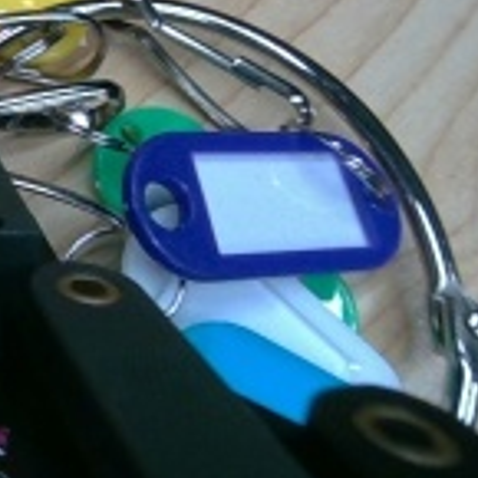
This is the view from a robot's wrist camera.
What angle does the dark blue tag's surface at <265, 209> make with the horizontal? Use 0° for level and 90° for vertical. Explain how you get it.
Normal (right, down, forward): [0.55, -0.24, -0.80]
Up: [0.50, -0.27, -0.82]
Result: 4 degrees

